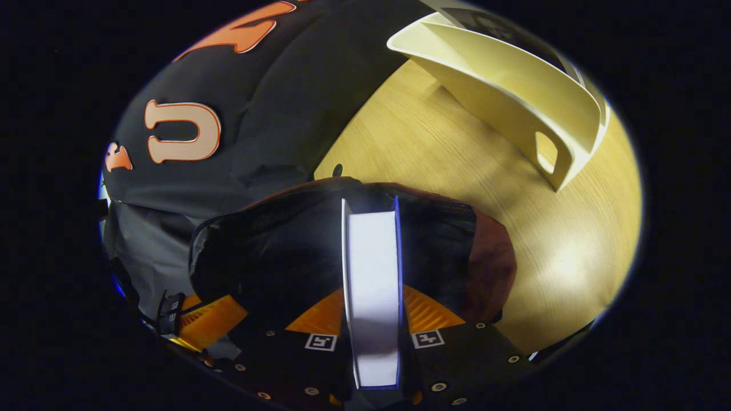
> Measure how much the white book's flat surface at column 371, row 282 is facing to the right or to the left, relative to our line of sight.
3° left
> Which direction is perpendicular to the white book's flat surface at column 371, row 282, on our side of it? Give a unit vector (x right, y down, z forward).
[-0.09, -0.34, -0.94]
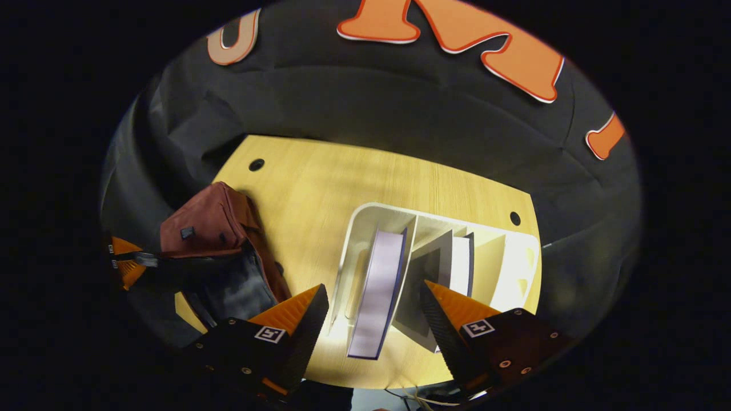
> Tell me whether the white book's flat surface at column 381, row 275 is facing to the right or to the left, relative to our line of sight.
right
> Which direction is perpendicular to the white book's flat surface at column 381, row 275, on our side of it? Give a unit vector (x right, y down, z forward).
[0.09, -0.30, -0.95]
